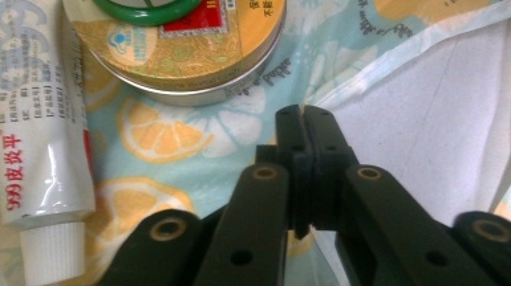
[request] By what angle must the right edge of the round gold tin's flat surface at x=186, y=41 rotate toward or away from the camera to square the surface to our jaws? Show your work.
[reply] Normal (right, down, forward): x=-0.01, y=-0.22, z=-0.98
Line between the fingertips: x=1.00, y=0.00, z=-0.09
Result: turn it toward the camera by 4°
